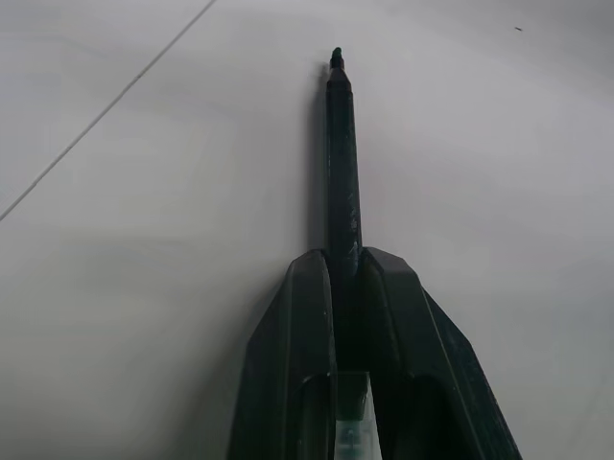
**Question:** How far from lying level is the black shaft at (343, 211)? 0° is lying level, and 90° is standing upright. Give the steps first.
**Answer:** Ends: upper (338, 48); lower (347, 368)
Axis, lower to upper (right, down, forward): x=0.02, y=-0.90, z=0.44
Up: x=0.01, y=-0.45, z=-0.89
Result: 1 degree.

